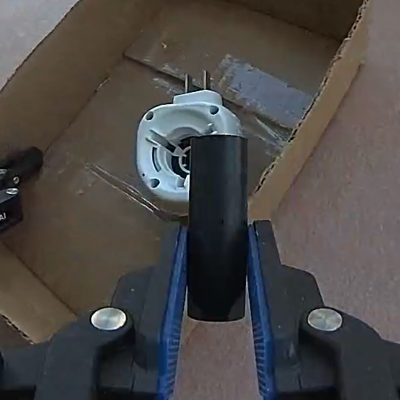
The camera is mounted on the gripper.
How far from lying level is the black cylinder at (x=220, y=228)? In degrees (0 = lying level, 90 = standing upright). 21°
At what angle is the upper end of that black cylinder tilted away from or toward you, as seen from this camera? Toward me by 6°
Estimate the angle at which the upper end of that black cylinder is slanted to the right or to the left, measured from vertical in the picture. To the right by 2°
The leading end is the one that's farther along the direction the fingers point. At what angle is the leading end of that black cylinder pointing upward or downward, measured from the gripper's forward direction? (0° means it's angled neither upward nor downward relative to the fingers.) Upward by 67°
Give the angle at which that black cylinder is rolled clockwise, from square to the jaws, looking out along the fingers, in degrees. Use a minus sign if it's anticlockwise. 2
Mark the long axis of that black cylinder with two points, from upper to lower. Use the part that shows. (x=223, y=135) and (x=216, y=321)
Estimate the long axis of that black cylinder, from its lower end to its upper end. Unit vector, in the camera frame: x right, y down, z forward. [0.04, -1.00, -0.04]
